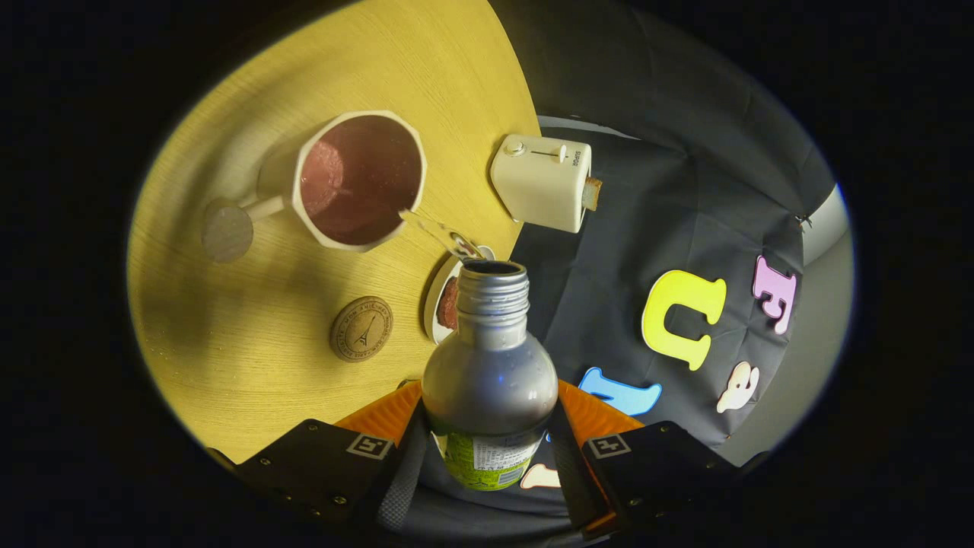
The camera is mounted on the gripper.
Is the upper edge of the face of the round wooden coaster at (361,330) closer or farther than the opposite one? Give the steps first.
Normal (right, down, forward): (0.89, 0.24, -0.39)
Result: closer
